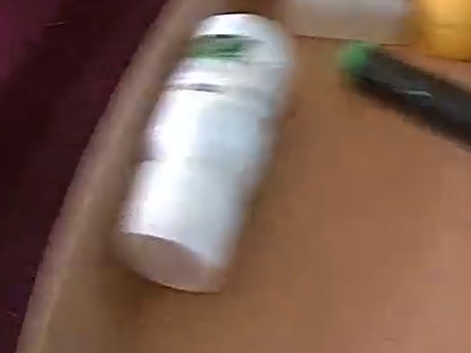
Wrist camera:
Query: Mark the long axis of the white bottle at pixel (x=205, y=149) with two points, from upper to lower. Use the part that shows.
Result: (x=258, y=16) and (x=165, y=286)
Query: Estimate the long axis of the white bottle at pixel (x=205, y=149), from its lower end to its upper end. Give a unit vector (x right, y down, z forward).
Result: x=0.28, y=-0.86, z=0.42
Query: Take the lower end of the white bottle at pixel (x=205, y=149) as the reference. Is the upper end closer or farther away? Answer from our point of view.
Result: Farther away
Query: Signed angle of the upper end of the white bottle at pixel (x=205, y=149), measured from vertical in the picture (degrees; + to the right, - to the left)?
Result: 19
